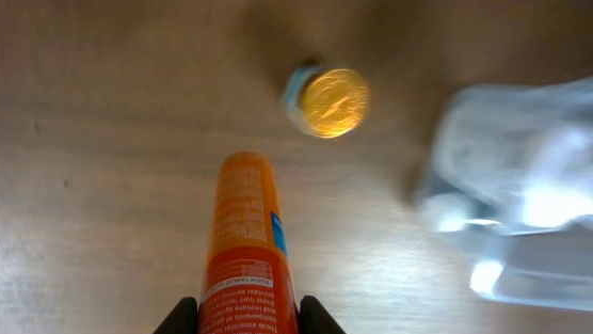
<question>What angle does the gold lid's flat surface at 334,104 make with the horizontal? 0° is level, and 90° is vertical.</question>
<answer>3 deg.</answer>
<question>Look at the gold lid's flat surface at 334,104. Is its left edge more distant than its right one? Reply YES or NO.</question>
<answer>NO</answer>
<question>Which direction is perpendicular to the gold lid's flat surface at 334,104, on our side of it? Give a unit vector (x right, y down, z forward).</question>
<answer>(0.19, 0.26, -0.95)</answer>
